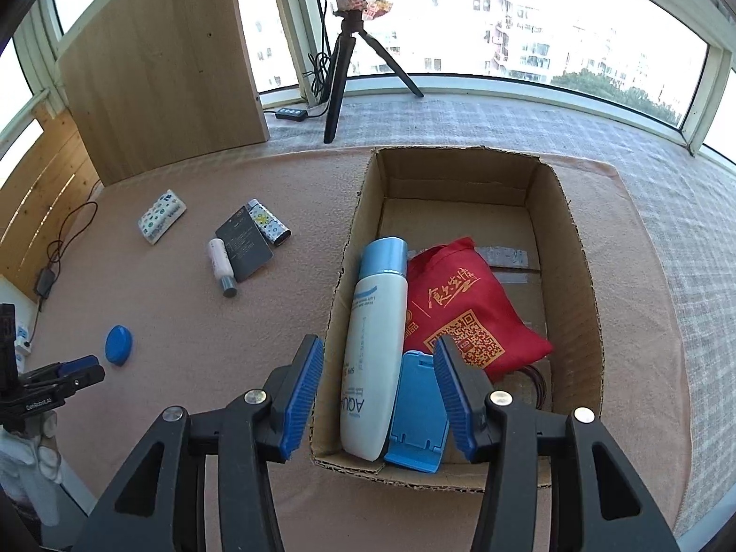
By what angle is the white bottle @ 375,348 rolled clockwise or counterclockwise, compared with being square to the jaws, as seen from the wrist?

CW by 8°

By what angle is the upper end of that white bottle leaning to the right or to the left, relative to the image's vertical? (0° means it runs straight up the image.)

right by 7°

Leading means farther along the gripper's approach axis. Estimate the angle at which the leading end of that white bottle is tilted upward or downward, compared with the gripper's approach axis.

up by 48°

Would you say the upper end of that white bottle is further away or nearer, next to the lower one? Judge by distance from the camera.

further away

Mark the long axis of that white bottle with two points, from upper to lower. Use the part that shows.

387,236 and 362,459

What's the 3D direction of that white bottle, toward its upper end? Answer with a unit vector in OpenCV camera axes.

(0.12, -0.90, 0.42)

